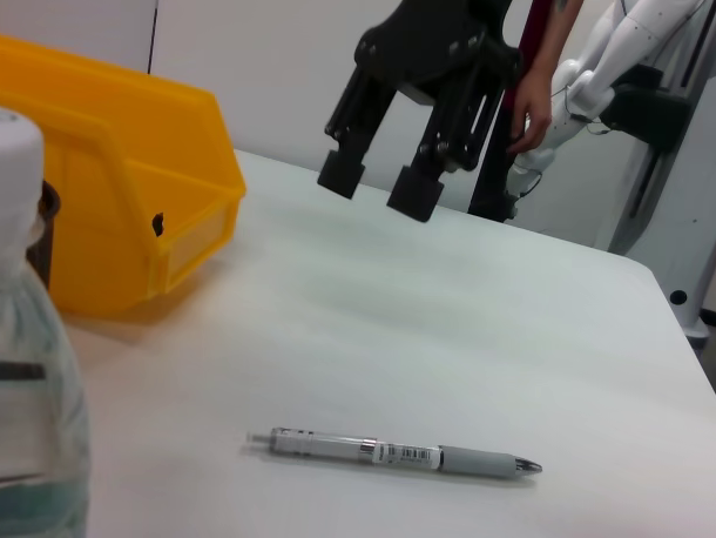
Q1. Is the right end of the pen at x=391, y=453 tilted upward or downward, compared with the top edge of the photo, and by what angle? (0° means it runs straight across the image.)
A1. 6° down

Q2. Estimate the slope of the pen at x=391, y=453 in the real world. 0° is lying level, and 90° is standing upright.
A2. 1°

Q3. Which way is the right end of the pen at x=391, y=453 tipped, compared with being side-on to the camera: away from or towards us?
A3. Away

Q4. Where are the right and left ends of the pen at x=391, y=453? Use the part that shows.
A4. x=541, y=471 and x=247, y=438

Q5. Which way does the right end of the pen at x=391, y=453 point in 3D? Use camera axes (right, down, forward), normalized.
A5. x=0.97, y=0.15, z=0.20

